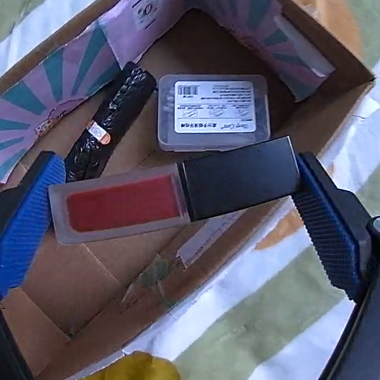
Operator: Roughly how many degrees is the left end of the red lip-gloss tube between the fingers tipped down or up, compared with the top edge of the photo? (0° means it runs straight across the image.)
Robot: 13 degrees down
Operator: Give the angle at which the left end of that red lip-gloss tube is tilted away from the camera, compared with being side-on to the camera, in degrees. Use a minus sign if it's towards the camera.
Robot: -1
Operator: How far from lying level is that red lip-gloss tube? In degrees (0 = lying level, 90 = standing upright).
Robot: 5 degrees
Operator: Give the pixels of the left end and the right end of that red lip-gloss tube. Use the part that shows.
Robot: (52, 217) and (297, 162)
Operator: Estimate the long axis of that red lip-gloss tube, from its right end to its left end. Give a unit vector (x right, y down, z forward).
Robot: [-0.97, 0.23, -0.06]
